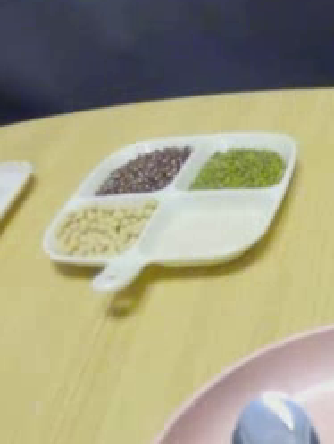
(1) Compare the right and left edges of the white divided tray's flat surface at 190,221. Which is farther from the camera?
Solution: left
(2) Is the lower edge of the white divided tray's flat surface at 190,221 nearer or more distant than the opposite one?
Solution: nearer
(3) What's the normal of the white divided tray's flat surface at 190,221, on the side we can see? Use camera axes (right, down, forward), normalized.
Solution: (-0.24, -0.79, -0.56)
